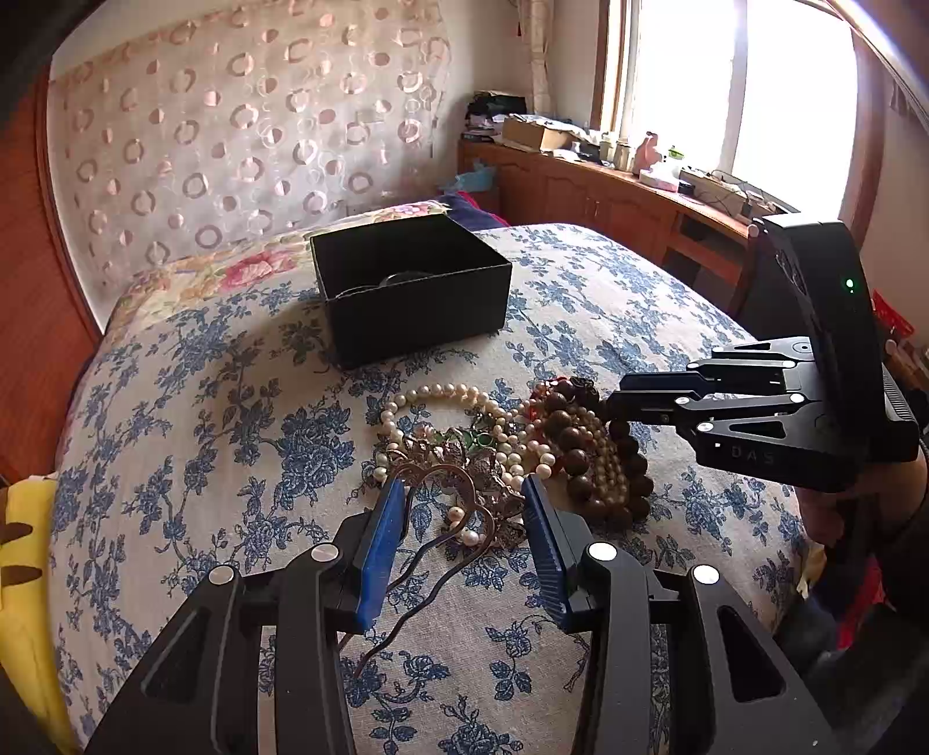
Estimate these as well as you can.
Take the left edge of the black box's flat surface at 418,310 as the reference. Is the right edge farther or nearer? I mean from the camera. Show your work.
Normal (right, down, forward): [0.43, 0.64, -0.64]
Result: Farther.

